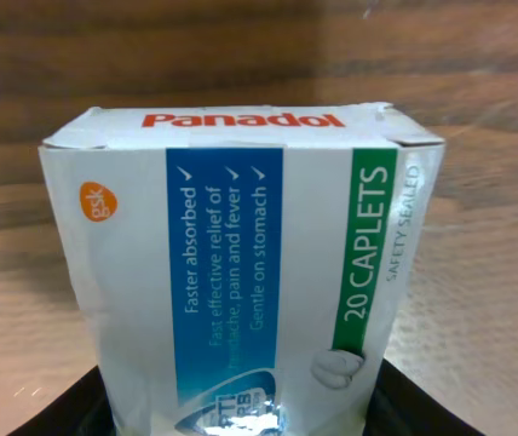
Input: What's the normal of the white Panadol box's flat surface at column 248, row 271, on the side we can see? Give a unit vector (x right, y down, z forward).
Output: (0.08, 0.38, -0.92)
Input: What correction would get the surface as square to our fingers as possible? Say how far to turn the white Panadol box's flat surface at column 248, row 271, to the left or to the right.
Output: Turn it left by 1 degree
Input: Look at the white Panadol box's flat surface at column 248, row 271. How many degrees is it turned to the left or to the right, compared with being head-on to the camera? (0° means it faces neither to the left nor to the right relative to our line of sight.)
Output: Right by 3 degrees
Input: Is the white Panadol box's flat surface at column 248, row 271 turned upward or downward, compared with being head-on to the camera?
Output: Down
